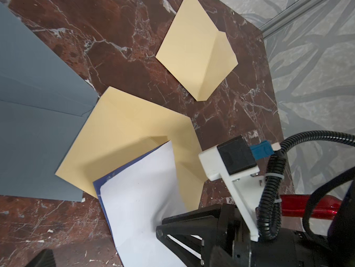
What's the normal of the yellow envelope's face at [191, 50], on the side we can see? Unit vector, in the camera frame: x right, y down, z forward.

x=0.70, y=-0.25, z=-0.67

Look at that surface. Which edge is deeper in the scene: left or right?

the right edge

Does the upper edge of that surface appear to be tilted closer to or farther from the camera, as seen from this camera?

farther from the camera

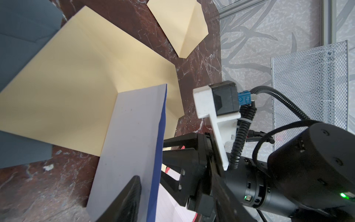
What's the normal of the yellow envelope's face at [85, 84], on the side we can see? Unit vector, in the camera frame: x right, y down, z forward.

x=0.83, y=-0.01, z=-0.55

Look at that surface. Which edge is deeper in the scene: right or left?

the right edge

